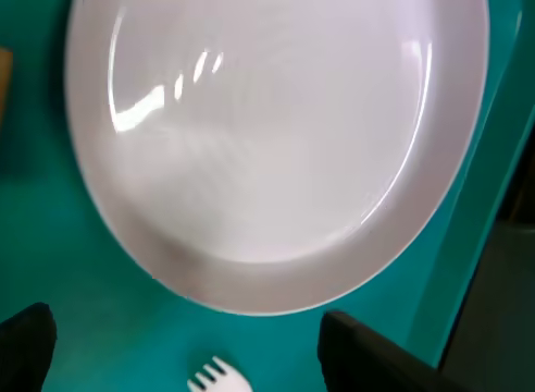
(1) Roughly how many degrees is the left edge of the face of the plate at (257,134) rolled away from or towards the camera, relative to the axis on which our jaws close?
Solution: towards the camera by 20°
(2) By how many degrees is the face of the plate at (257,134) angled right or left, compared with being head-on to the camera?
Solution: right by 30°
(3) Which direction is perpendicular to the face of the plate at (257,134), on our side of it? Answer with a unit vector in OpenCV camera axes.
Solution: x=0.53, y=0.23, z=-0.82
